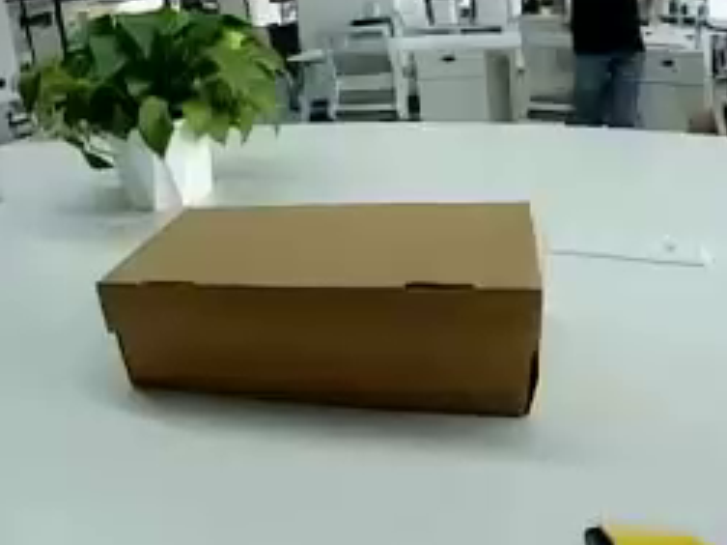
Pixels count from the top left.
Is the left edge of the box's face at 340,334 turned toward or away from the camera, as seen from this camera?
away
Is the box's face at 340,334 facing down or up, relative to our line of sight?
down
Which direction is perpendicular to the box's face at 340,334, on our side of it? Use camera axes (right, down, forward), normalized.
(-0.20, 0.45, -0.87)
